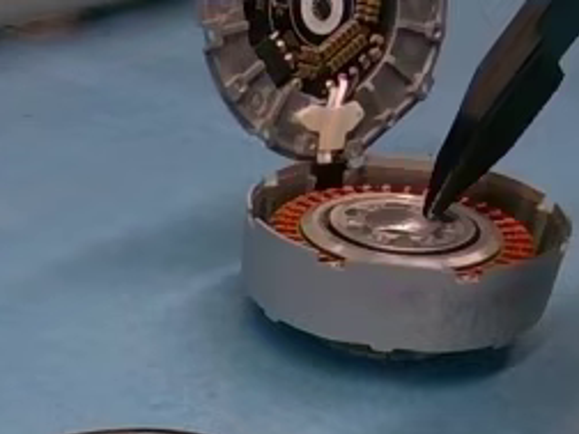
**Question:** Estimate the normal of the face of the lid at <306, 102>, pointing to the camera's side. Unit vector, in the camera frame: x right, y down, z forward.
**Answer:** x=0.45, y=-0.12, z=-0.89

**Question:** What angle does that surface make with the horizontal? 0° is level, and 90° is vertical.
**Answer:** 61 degrees

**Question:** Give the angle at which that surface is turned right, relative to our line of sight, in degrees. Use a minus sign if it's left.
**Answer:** 28

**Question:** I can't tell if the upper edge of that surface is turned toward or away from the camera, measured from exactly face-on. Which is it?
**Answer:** away from the camera

